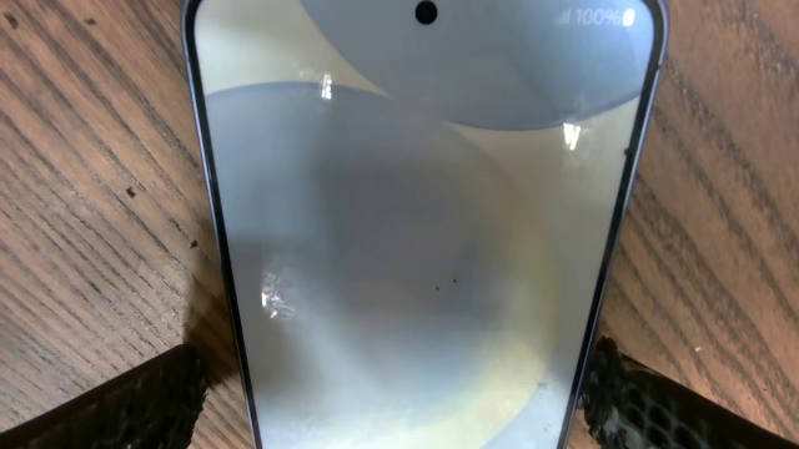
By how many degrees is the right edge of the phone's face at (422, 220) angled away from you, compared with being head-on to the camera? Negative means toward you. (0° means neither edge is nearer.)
4

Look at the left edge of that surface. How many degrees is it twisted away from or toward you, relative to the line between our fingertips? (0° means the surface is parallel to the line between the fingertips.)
Toward by 1 degree

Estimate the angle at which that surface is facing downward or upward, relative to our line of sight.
Down by 21 degrees

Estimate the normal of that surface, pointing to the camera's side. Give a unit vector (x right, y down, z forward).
x=0.02, y=0.36, z=-0.93

